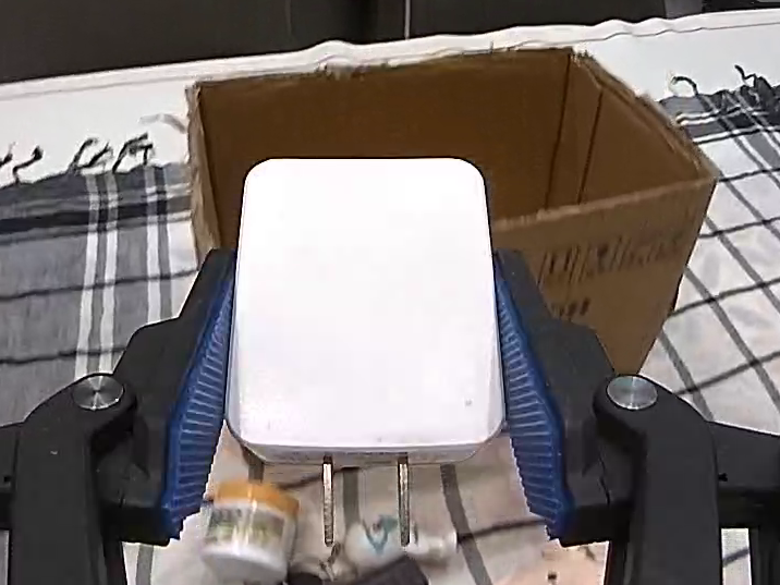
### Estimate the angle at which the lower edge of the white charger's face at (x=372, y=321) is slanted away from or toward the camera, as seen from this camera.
Toward the camera by 20 deg.

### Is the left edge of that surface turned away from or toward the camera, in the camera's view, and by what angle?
Toward the camera by 2 deg.

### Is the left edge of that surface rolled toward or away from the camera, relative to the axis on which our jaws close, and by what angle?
Toward the camera by 1 deg.

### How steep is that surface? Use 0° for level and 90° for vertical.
20 deg.

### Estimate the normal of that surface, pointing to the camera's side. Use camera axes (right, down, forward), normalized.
(0.06, -0.38, -0.92)

